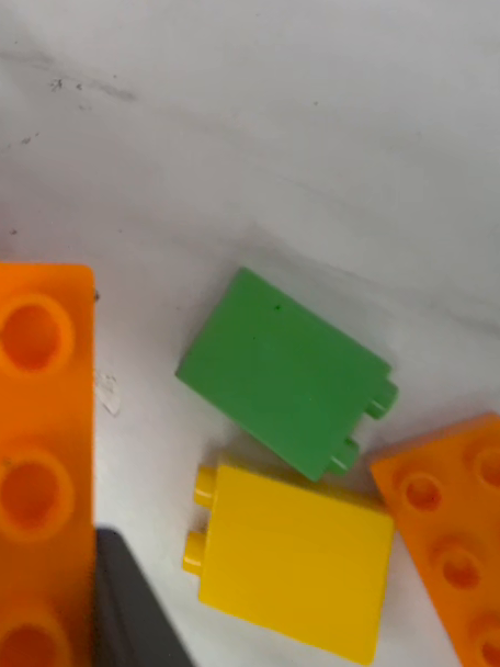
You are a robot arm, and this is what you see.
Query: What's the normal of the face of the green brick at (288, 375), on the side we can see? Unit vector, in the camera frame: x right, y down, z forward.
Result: (0.01, 0.08, -1.00)
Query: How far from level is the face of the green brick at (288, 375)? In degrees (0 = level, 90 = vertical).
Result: 1 degree
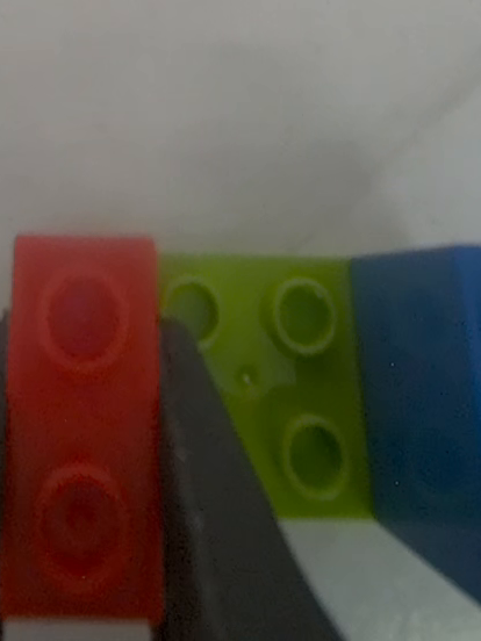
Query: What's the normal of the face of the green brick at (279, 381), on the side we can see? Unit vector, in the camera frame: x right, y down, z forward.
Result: (0.15, 0.06, -0.99)
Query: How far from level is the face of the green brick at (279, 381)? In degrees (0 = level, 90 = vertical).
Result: 2 degrees
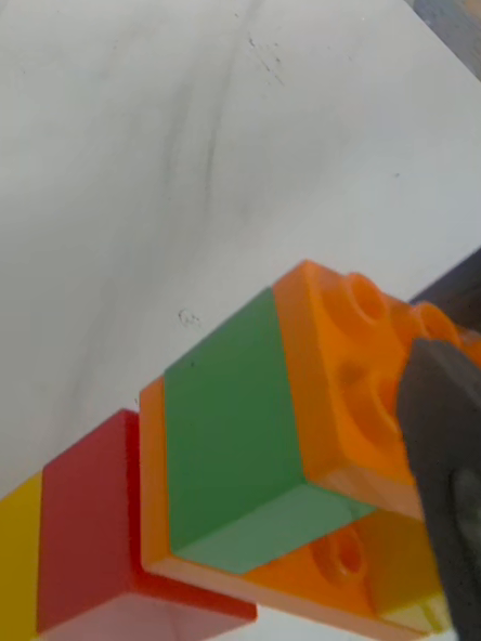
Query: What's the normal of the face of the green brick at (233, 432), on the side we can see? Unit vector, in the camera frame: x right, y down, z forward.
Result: (-0.80, -0.22, -0.56)
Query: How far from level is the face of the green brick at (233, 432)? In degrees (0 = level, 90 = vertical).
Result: 88 degrees
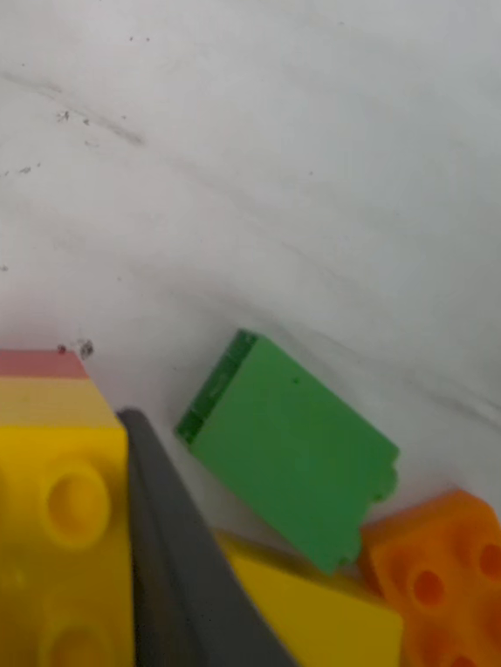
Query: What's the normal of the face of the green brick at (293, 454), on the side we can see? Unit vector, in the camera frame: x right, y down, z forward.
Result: (0.35, 0.09, -0.93)
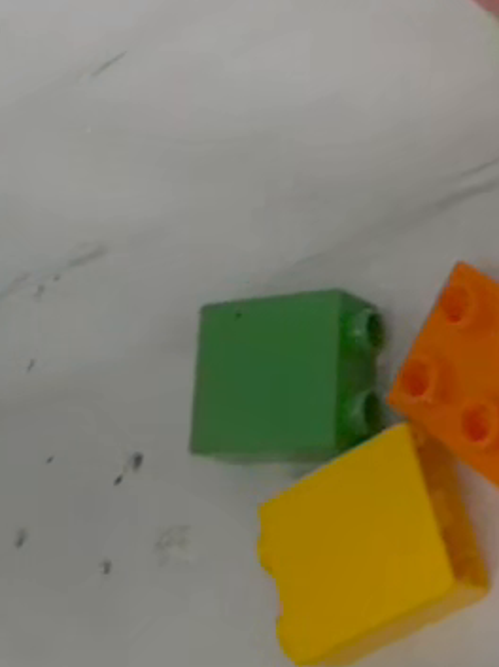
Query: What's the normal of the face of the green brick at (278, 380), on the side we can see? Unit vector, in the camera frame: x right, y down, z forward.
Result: (-0.59, -0.22, -0.77)
